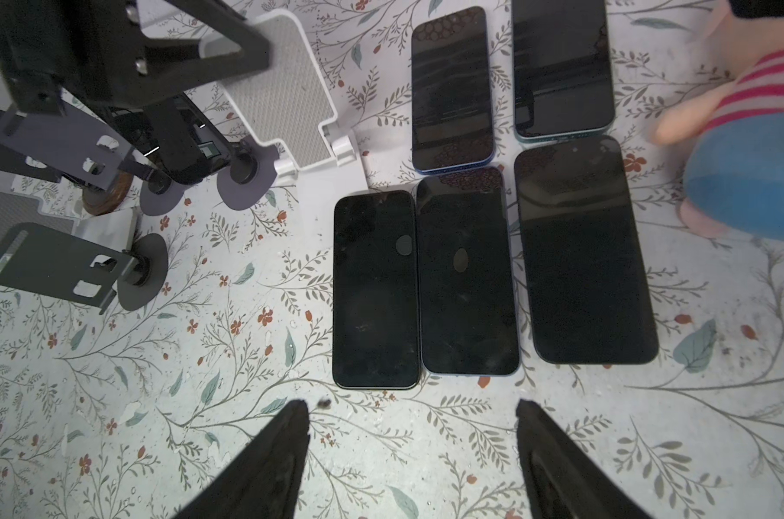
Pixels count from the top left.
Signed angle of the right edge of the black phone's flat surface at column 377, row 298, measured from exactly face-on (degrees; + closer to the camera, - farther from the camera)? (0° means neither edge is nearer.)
23

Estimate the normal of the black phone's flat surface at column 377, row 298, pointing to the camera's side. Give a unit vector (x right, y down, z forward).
[-0.35, -0.20, -0.92]

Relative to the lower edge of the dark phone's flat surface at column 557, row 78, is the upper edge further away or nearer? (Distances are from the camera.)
further away

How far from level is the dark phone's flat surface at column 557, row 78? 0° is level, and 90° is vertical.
1°

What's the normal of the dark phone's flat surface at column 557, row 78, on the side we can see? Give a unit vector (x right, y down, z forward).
[-0.38, -0.19, -0.90]

